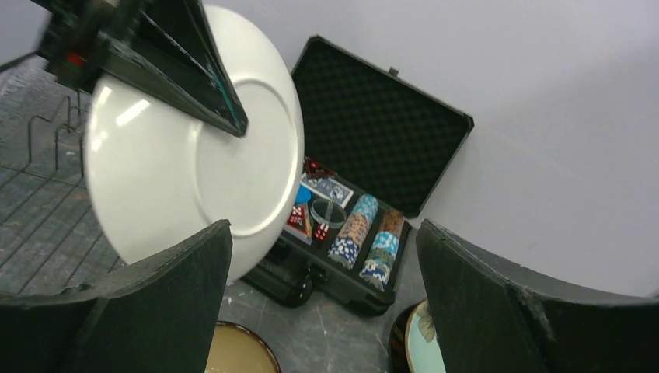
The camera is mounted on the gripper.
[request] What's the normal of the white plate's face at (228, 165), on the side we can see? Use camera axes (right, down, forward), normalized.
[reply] x=0.87, y=0.12, z=-0.48
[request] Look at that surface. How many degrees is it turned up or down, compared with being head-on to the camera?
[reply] Down by 7 degrees.
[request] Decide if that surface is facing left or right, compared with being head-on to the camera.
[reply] Right.
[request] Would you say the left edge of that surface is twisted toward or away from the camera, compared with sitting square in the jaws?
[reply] Toward.
